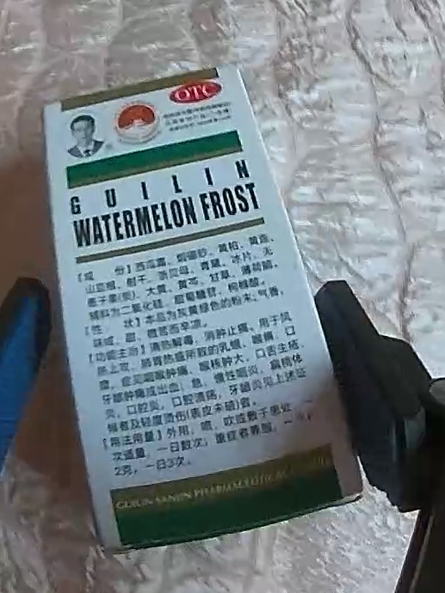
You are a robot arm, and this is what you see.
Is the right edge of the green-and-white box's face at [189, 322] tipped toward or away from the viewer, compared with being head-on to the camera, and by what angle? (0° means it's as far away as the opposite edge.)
5 deg toward the viewer.

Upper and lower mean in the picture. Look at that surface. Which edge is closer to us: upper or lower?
The lower edge.

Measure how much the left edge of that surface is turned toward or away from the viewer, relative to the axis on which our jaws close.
7 deg away from the viewer.

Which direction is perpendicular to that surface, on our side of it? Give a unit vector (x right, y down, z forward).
[-0.03, -0.30, -0.95]

